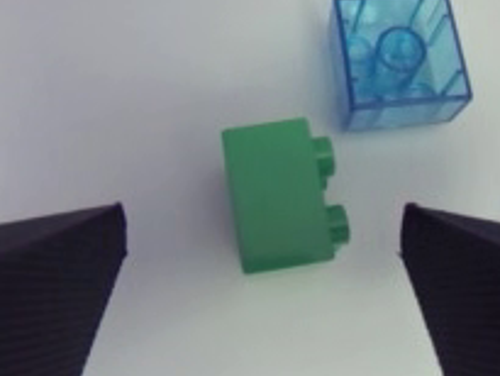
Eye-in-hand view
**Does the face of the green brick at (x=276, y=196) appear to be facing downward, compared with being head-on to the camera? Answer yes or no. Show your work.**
Normal (right, down, forward): (-0.04, -0.20, -0.98)
Result: No.

